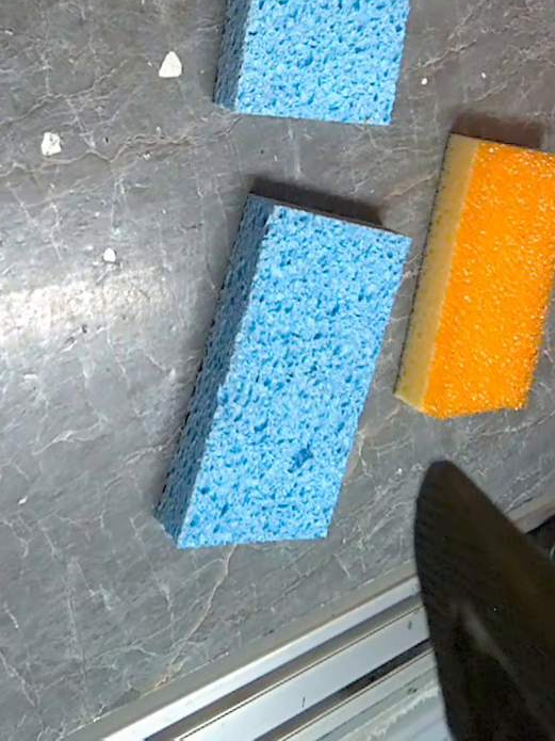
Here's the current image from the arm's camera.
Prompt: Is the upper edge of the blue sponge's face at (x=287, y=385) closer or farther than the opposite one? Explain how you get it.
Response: Normal (right, down, forward): [0.61, 0.42, -0.67]
Result: closer

